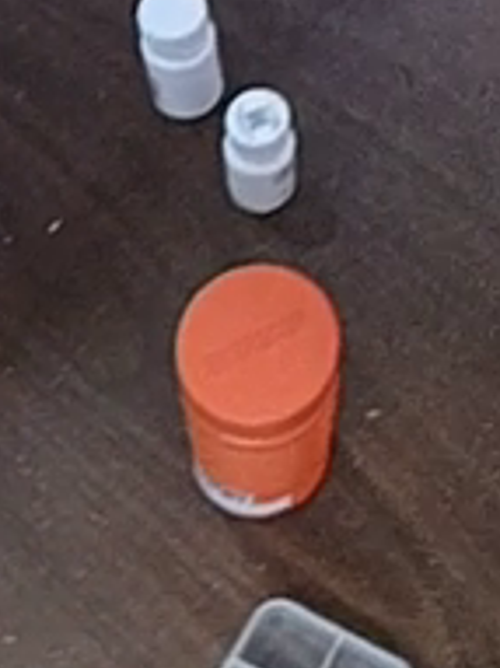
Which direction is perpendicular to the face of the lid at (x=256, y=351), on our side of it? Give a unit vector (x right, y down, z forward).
[-0.02, -0.40, -0.91]
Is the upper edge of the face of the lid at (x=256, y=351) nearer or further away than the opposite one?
further away
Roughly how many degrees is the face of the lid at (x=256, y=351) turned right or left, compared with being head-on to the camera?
left by 1 degree
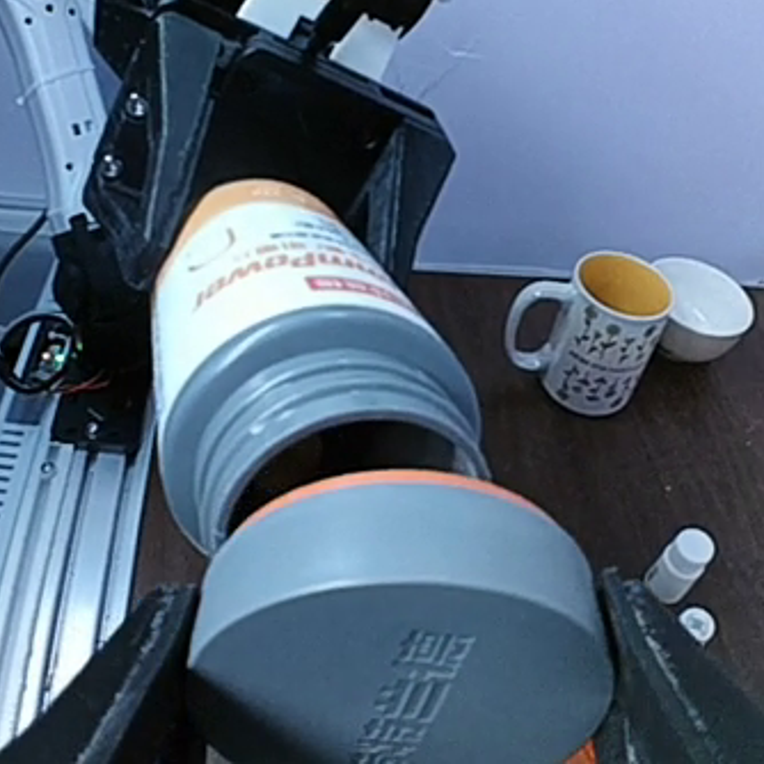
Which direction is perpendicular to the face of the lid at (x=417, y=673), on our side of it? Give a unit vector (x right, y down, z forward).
[-0.01, 0.45, -0.89]
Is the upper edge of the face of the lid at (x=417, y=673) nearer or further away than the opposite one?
nearer
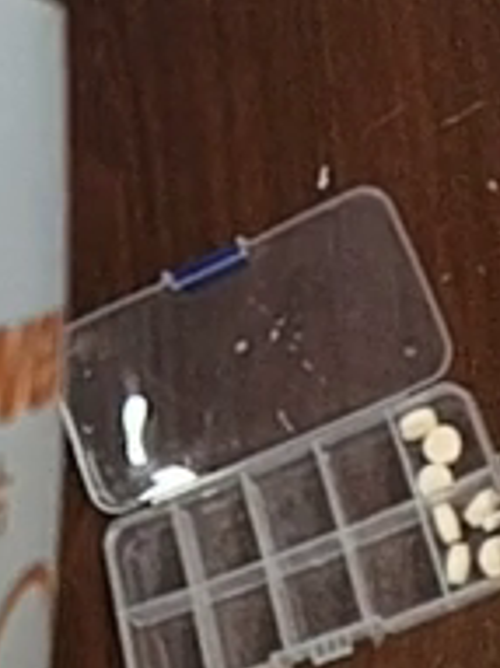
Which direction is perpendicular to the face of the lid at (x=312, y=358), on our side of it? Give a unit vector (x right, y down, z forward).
[-0.27, -0.41, -0.87]
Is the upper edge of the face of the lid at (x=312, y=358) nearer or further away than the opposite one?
further away
